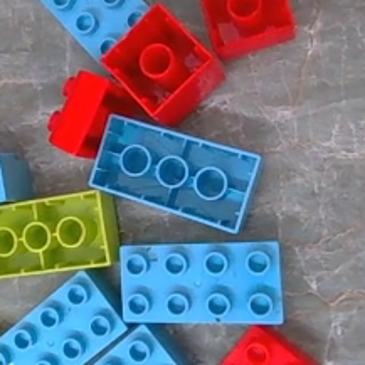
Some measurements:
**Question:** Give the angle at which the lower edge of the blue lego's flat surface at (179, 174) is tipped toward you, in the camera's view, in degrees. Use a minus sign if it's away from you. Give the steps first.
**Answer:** Normal (right, down, forward): [-0.21, 0.11, -0.97]
Result: -6

